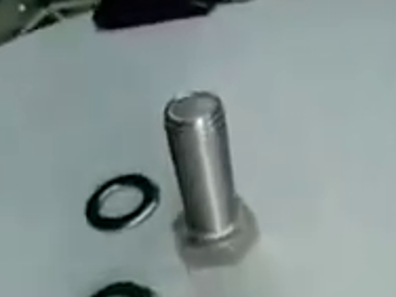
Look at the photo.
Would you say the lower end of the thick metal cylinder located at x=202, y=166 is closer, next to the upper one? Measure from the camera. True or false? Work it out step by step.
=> Ends: lower x=214, y=239; upper x=191, y=93
Axis, upper to lower (right, down, forward): [0.13, 0.79, 0.60]
Result: False.
